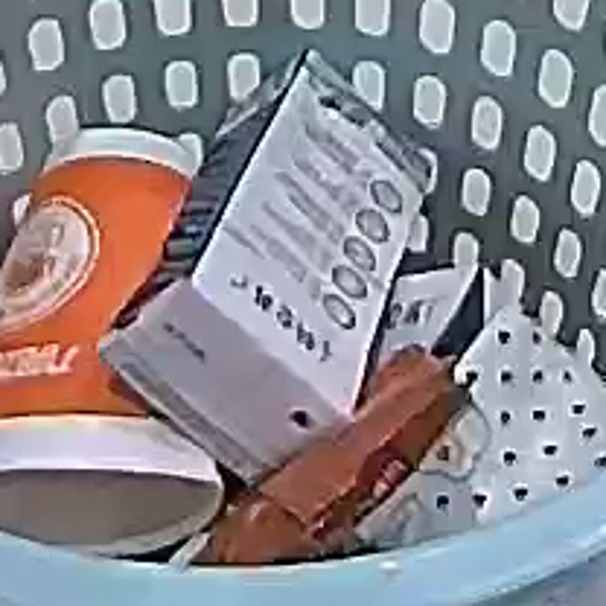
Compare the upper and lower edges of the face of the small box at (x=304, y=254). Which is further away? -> the upper edge
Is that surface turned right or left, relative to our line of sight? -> right
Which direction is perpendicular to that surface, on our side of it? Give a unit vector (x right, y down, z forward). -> x=0.68, y=-0.46, z=-0.57
